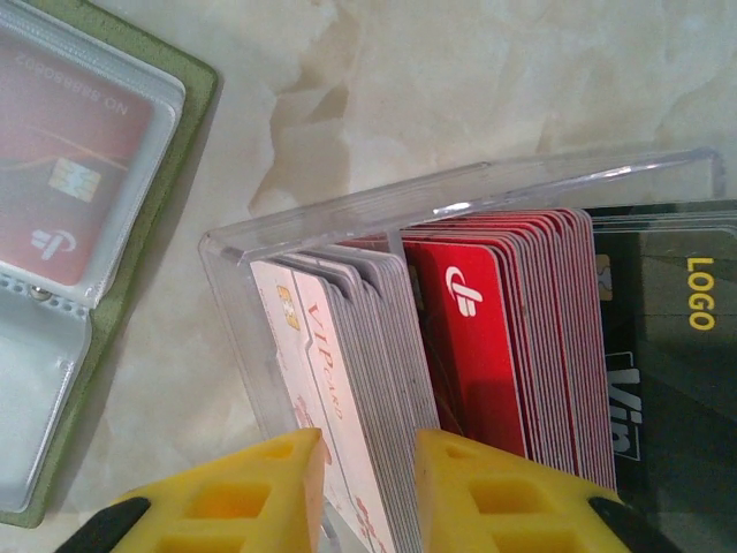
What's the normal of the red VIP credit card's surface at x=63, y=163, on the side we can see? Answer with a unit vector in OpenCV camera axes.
x=0.21, y=0.15, z=-0.97
